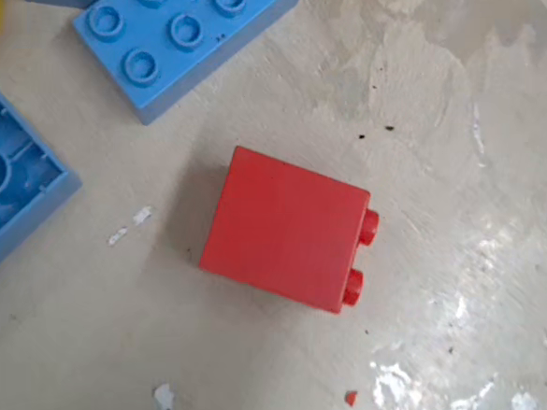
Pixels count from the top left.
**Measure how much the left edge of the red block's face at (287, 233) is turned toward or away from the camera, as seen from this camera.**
5 deg toward

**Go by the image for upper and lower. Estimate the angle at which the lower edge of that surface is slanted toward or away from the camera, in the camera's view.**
4 deg toward

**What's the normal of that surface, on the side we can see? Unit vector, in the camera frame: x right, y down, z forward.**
(0.06, -0.12, -0.99)

